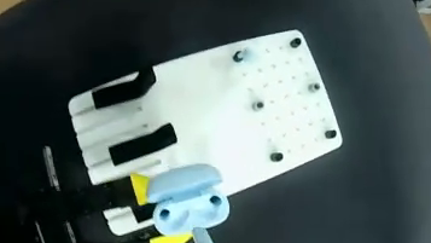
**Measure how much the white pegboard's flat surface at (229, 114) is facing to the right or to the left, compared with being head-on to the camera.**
To the right by 13 degrees.

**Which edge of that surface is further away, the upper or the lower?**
The upper edge.

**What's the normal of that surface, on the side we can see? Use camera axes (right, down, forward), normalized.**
x=0.16, y=-0.14, z=-0.98

